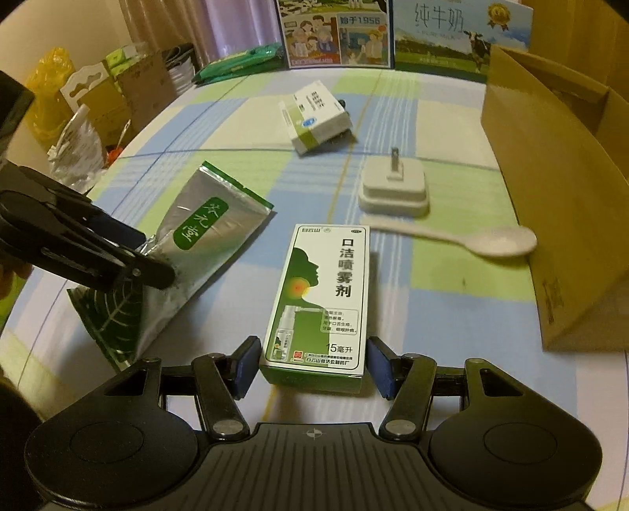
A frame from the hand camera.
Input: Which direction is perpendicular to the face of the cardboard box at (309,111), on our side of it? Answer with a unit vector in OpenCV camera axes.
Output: x=-0.44, y=-0.46, z=-0.77
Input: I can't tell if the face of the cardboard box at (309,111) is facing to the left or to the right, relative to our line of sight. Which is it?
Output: left
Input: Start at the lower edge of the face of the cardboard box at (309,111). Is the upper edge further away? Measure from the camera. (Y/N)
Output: Y
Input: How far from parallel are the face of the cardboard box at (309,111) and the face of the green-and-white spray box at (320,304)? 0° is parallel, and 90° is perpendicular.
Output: 22°
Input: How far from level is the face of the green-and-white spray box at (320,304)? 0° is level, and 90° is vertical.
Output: 4°
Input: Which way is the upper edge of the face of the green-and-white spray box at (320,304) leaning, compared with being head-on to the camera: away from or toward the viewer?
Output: away
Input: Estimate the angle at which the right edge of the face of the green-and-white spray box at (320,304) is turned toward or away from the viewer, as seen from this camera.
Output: toward by 6°
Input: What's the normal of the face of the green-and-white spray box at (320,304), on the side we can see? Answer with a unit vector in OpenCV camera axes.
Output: x=-0.11, y=-0.65, z=-0.75
